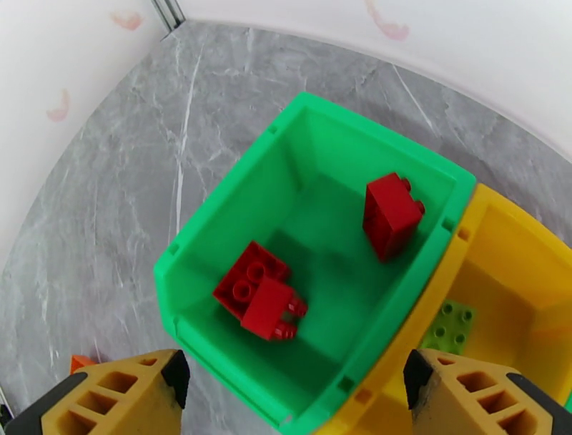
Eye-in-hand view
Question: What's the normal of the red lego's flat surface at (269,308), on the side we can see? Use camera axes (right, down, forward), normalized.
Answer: x=-0.23, y=-0.39, z=-0.89

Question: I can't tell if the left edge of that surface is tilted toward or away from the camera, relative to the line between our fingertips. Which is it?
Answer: Away.

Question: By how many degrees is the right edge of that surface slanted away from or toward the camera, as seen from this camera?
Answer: 16° toward.

